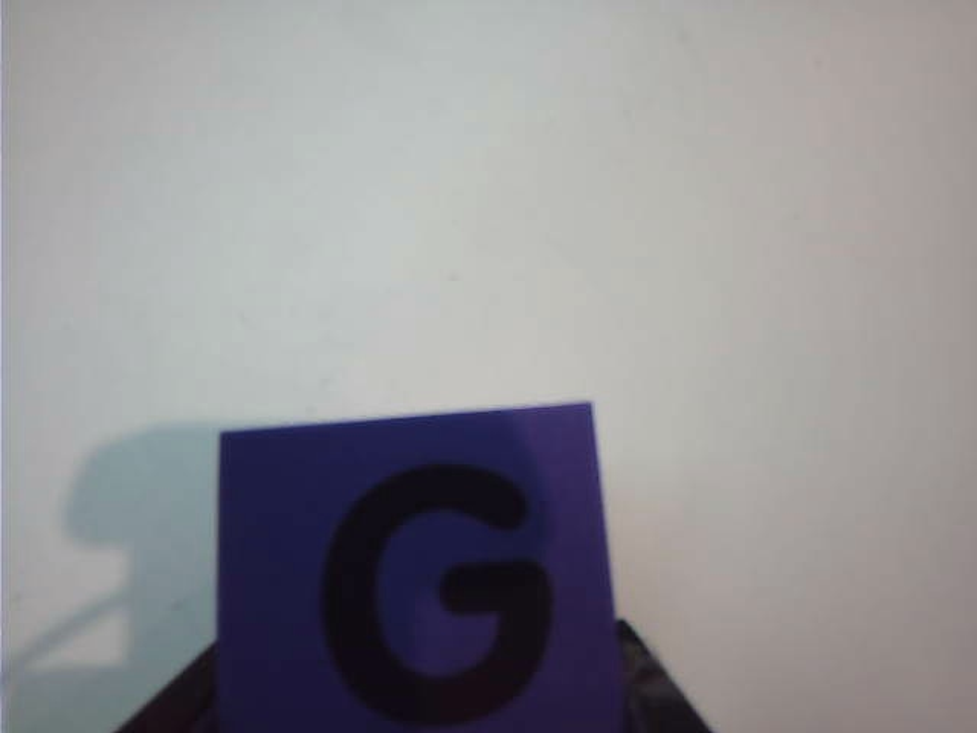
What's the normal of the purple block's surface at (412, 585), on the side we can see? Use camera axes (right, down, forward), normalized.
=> (-0.01, -0.22, -0.98)
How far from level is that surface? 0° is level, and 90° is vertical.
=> 6 deg
